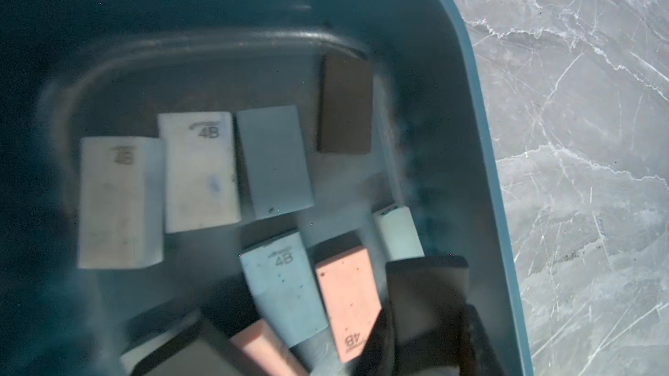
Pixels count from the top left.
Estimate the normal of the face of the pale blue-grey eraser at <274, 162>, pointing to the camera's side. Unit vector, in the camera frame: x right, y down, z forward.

[0.14, 0.07, -0.99]

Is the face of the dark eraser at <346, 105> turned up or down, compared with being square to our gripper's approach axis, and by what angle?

30 degrees up.

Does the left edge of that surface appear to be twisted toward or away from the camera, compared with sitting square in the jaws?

Toward.

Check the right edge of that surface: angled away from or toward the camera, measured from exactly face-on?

Away.

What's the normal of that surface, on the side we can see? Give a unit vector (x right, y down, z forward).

[0.13, 0.06, -0.99]

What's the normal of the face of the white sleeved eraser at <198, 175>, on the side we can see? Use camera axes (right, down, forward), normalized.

[0.16, 0.08, -0.98]

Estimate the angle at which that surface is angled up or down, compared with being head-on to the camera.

2 degrees down.

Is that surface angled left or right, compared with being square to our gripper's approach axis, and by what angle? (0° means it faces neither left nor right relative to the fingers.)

29 degrees right.

